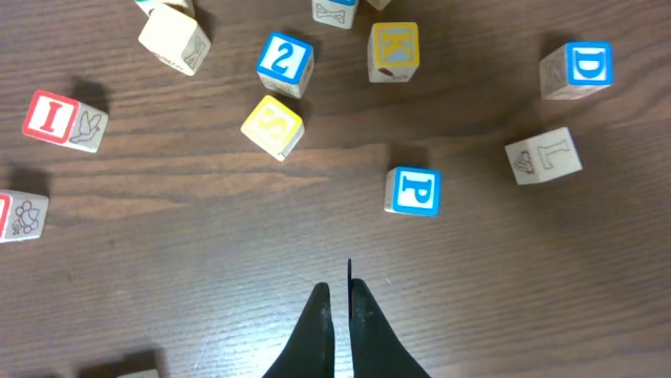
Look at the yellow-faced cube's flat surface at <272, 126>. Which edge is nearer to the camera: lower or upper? The lower edge
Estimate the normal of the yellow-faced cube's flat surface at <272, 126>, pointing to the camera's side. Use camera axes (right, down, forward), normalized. [0.03, -0.07, -1.00]
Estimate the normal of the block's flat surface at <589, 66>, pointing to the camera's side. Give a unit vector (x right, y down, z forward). [0.03, -0.02, -1.00]
